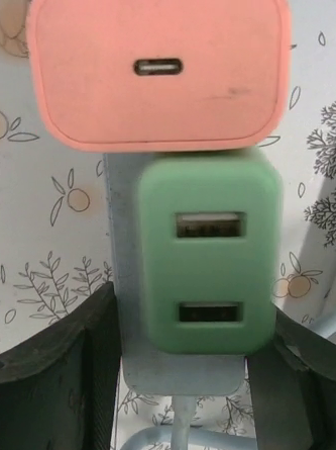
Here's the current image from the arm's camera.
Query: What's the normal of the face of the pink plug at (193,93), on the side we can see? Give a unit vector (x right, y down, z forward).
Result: x=-0.05, y=0.32, z=-0.95
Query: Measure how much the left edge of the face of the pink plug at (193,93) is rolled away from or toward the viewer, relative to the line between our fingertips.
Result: 0°
